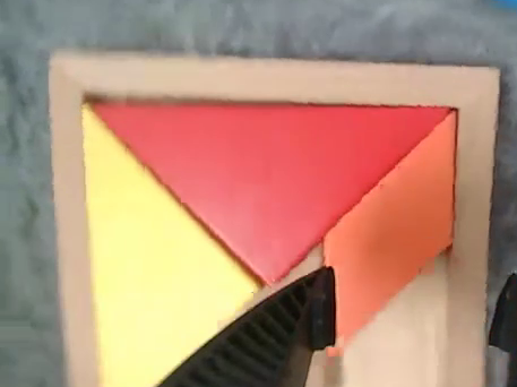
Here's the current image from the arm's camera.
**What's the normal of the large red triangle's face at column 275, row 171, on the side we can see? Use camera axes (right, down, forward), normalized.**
(-0.29, 0.09, -0.95)

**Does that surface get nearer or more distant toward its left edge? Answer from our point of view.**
more distant

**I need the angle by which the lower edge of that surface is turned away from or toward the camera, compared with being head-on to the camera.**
3 degrees away

